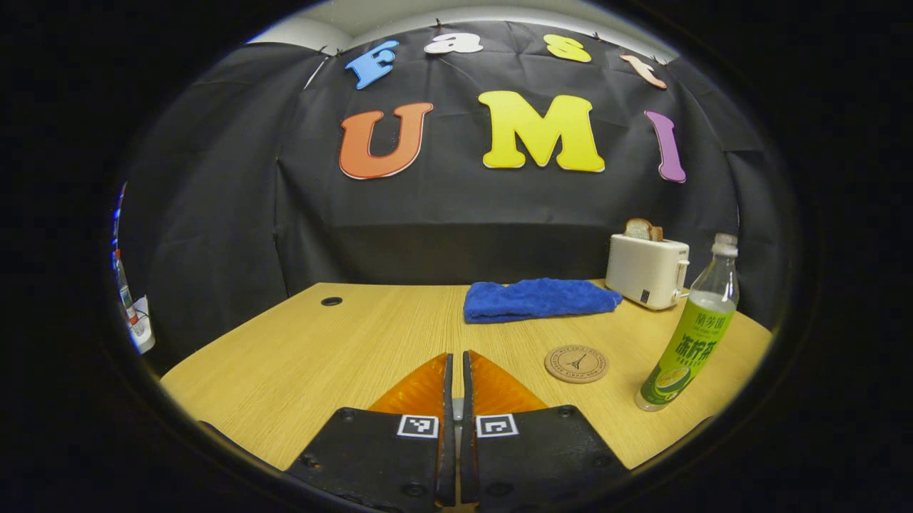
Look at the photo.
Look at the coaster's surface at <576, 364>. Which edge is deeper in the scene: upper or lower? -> The upper edge
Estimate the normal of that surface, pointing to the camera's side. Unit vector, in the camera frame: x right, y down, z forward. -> x=-0.03, y=-0.98, z=-0.20
